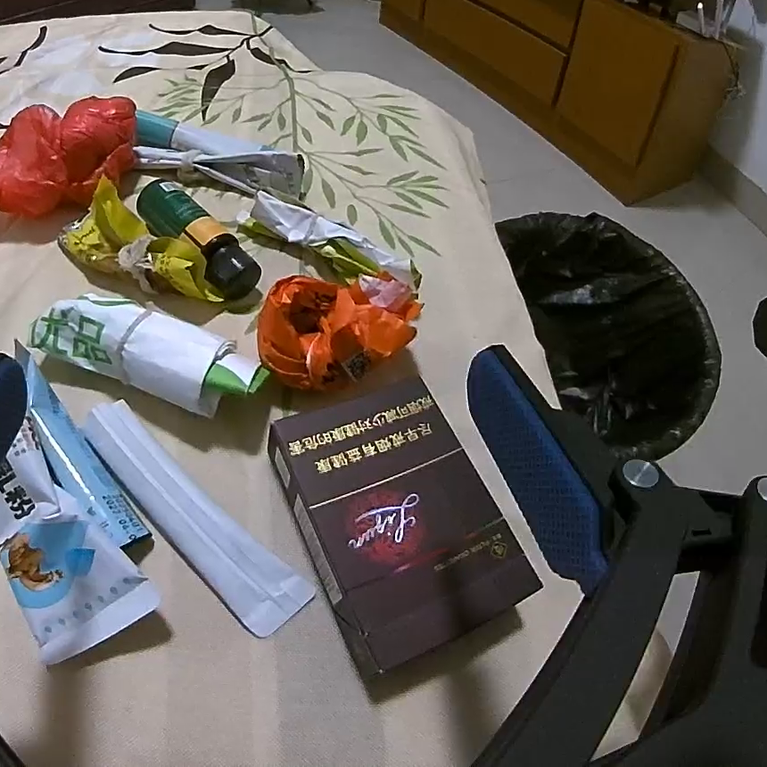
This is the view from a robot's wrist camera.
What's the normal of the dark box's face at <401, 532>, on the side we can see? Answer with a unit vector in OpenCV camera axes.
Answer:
(0.19, -0.54, -0.82)
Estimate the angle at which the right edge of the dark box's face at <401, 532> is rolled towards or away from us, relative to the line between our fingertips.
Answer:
0 deg.
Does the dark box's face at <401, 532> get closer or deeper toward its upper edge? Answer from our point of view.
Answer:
Deeper.
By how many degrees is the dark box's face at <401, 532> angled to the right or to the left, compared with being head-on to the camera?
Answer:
14 deg to the right.
